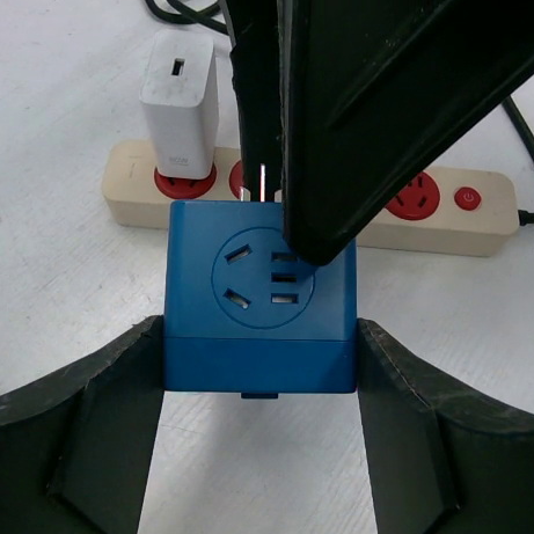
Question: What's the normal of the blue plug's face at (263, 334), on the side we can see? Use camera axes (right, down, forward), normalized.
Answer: [0.01, -0.18, -0.98]

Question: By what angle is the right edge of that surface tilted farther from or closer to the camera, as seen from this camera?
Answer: 0 degrees

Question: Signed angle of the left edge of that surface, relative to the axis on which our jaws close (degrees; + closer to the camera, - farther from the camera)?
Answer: 3

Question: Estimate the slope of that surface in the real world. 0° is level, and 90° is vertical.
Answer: 14 degrees

